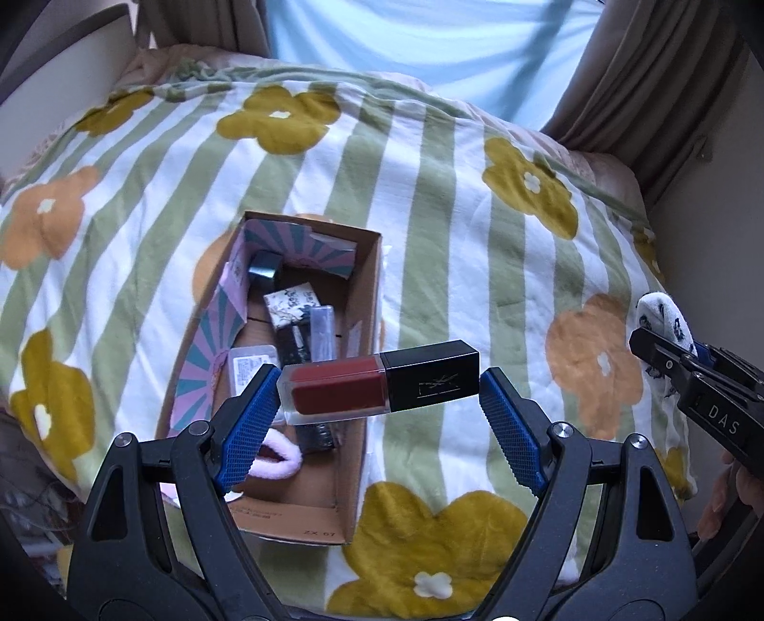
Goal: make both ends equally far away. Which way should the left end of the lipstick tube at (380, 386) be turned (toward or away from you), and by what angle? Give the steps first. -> Ends: left (279, 400); right (481, 363)
Axis, right to left (right, down, forward): (-0.98, 0.16, -0.11)
Result: Turn it away from me by 4°.
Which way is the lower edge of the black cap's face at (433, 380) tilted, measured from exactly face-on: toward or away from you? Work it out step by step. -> Normal (right, down, forward): (0.15, 0.15, -0.98)
Result: Away.
